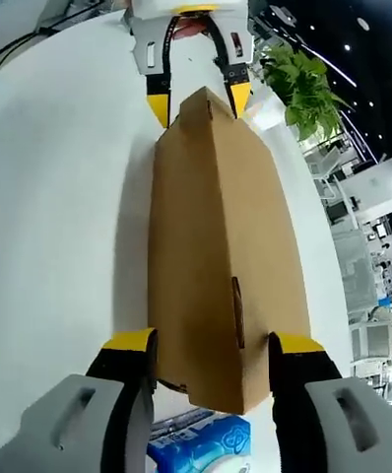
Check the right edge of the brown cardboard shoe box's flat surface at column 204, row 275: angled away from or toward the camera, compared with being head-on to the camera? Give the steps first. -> Normal (right, down, forward): (-0.76, -0.24, -0.61)
Result: Toward the camera.
